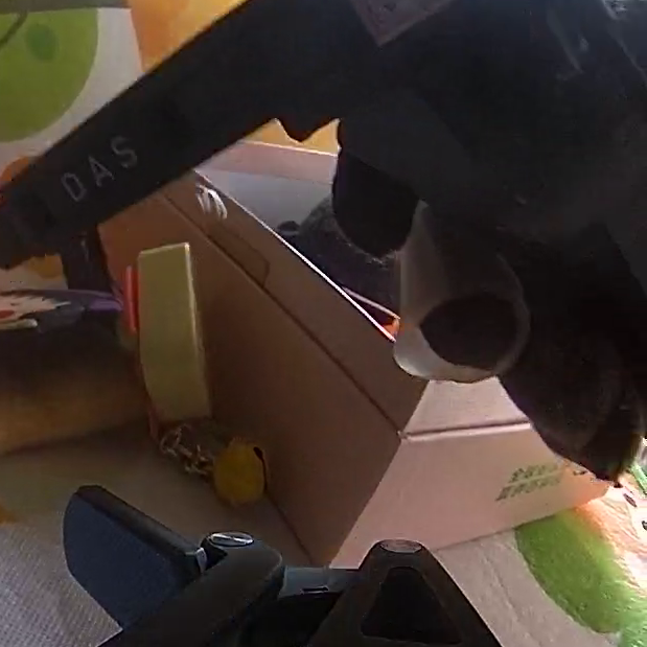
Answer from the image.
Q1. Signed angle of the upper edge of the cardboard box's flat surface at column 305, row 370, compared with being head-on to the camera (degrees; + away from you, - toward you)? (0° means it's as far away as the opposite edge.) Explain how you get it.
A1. Normal (right, down, forward): x=-0.69, y=-0.06, z=-0.72
Result: 2

